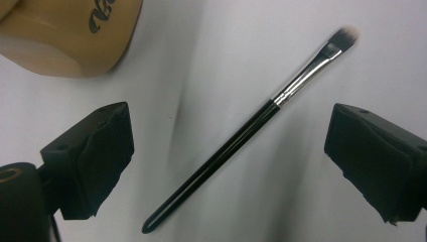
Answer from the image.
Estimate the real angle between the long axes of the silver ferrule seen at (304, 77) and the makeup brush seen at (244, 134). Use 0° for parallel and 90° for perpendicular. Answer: 2 deg
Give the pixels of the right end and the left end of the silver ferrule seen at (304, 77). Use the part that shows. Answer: (336, 46) and (276, 104)
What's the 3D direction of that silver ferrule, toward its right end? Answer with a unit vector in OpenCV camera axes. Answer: (0.70, -0.70, -0.16)
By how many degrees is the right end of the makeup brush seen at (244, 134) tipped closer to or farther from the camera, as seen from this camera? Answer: closer to the camera by 6 deg
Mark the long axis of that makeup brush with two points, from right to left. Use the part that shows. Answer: (354, 28) and (142, 232)
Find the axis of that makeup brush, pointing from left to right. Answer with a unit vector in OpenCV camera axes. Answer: (0.70, -0.70, -0.13)
